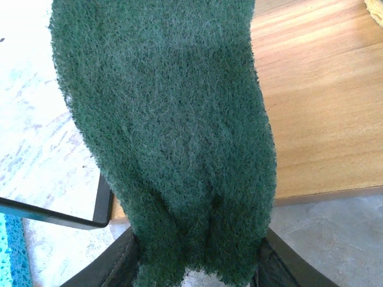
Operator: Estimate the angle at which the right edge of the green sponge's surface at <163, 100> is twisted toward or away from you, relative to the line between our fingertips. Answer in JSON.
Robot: {"direction": "none", "degrees": 0}
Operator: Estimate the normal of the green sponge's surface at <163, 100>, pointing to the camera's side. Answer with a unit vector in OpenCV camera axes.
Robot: [-0.03, 0.13, -0.99]
